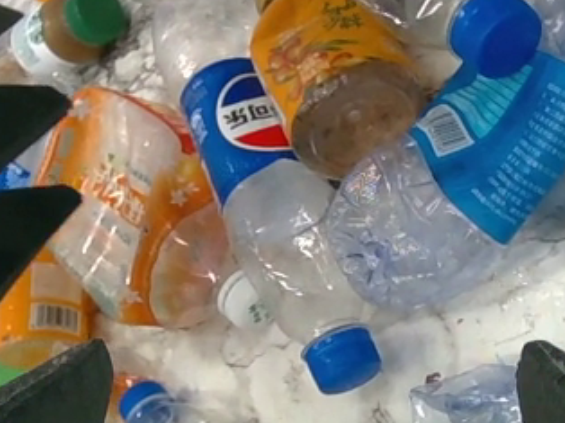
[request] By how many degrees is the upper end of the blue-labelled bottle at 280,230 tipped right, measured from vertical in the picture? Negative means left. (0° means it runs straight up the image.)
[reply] -24
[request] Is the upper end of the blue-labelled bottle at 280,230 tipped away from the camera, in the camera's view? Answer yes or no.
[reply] yes
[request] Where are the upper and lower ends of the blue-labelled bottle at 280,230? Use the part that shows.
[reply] 207,65 and 351,390
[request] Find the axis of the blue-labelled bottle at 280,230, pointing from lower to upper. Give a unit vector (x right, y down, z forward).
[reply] [-0.39, -0.87, 0.29]
